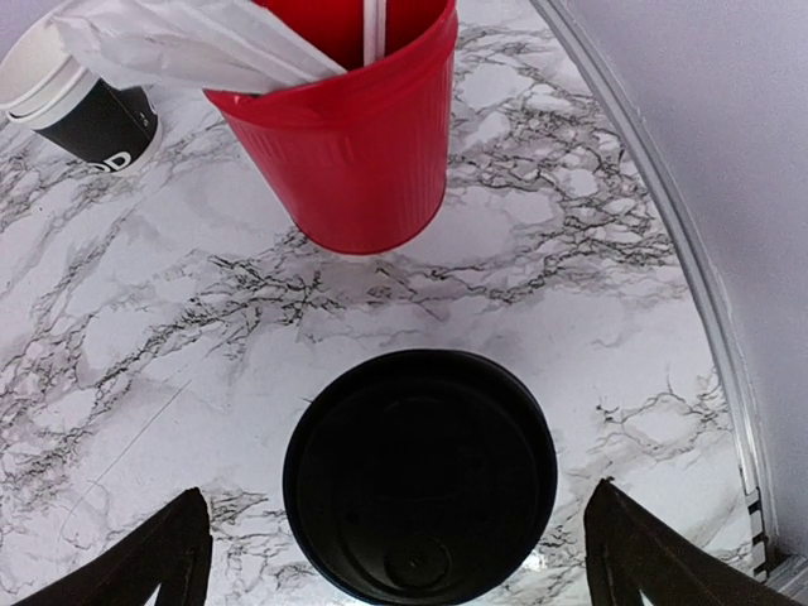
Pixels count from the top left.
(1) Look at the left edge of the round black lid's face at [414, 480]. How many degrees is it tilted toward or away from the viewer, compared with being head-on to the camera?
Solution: 1 deg away
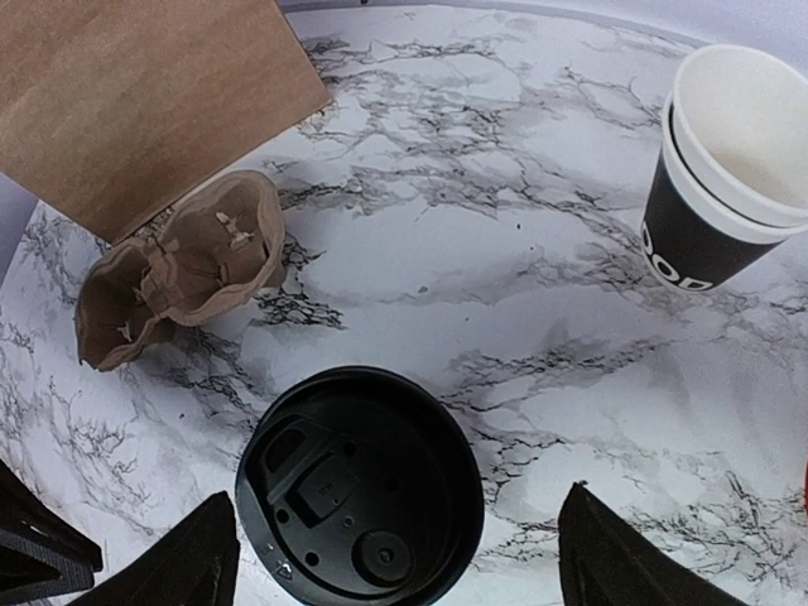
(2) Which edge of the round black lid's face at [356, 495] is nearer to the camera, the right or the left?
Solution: right
